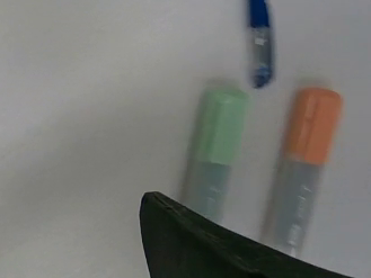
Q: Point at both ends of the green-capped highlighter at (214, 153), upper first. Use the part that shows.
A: (228, 87) and (199, 217)
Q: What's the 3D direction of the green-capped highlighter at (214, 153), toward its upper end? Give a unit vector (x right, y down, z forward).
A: x=0.18, y=-0.96, z=-0.21
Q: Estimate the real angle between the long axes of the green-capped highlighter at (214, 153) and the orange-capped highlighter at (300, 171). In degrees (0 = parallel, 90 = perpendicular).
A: 4°.
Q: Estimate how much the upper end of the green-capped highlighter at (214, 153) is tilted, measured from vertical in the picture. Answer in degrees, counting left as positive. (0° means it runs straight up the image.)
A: -13
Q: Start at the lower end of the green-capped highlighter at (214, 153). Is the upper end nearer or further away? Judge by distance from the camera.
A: Nearer.
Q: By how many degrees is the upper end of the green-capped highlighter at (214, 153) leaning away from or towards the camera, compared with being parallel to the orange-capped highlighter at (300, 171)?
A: 3° away from the camera.
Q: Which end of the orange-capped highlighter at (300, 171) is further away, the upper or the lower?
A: The lower end.
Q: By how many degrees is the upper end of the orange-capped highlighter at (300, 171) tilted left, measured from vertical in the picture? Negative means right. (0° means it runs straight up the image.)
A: -14
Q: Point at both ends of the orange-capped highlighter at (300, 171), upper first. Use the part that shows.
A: (320, 88) and (281, 252)
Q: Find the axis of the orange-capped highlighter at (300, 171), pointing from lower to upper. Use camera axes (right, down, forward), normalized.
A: x=0.13, y=-0.96, z=-0.26
